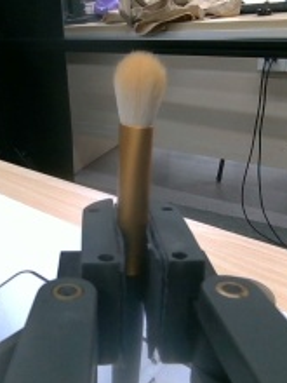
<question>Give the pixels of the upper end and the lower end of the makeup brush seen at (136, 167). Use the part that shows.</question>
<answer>(141, 53) and (130, 276)</answer>
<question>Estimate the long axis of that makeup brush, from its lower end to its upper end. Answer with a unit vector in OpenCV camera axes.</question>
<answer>x=0.05, y=-0.96, z=-0.27</answer>
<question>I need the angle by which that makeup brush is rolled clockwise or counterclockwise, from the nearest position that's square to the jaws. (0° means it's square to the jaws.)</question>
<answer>0°.</answer>
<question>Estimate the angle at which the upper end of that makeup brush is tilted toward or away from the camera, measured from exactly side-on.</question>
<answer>Toward by 13°.</answer>
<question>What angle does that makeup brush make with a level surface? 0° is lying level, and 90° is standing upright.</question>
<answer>77°.</answer>
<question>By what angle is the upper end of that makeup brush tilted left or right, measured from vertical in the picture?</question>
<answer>Right by 3°.</answer>
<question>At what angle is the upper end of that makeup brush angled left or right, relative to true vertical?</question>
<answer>Right by 3°.</answer>
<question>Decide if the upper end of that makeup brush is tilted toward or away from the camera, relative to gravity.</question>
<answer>Away.</answer>
